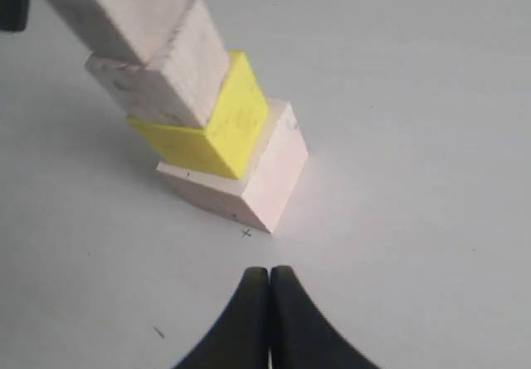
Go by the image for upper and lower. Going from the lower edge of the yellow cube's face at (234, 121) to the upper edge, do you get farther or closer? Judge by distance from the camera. closer
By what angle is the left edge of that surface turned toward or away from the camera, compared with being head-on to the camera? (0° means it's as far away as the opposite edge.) 57° toward
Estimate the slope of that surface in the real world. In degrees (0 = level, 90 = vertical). 89°
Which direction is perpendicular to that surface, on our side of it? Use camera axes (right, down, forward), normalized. [0.86, 0.28, -0.43]
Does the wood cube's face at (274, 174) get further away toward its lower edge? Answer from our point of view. yes
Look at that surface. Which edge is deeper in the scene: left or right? right
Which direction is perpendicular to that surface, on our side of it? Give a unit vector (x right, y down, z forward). [0.86, 0.29, -0.42]
